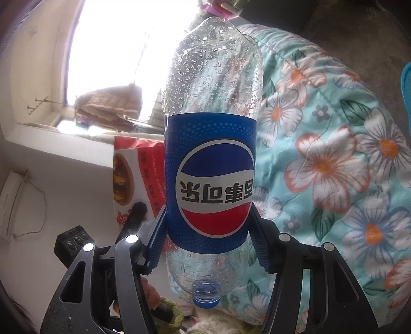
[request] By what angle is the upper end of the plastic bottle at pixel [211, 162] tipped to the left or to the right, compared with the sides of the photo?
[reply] Right by 2 degrees
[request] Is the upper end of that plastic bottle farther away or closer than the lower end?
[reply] Closer
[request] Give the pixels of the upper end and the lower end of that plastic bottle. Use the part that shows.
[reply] [215, 17] and [206, 307]
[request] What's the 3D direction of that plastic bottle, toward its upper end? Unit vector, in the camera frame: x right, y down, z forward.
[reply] [0.03, -0.99, -0.11]
